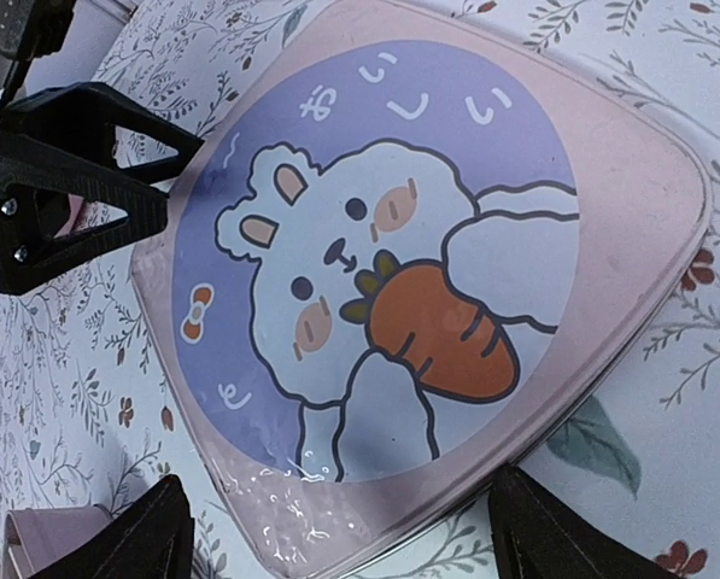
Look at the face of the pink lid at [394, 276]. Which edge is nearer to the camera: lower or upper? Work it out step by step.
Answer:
Normal (right, down, forward): [-0.48, -0.22, -0.85]
Result: Lower.
